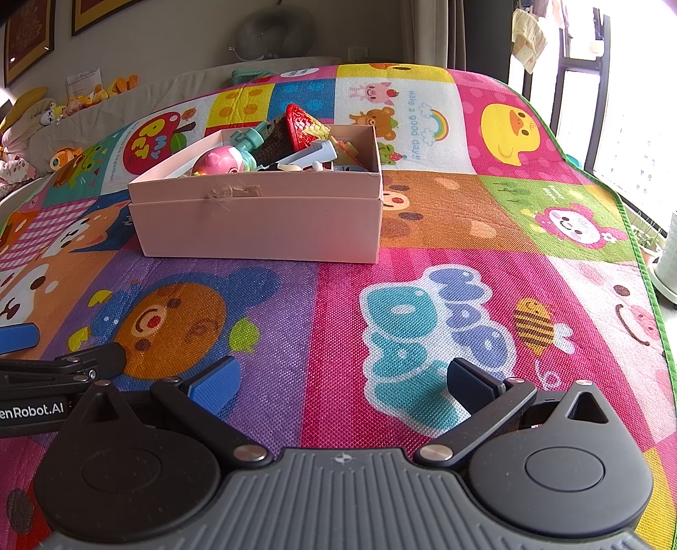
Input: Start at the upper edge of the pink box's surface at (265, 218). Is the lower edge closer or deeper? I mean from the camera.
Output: Deeper.
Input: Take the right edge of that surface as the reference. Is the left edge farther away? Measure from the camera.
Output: Yes.
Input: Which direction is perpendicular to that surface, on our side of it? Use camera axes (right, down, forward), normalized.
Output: x=-0.07, y=0.57, z=-0.82
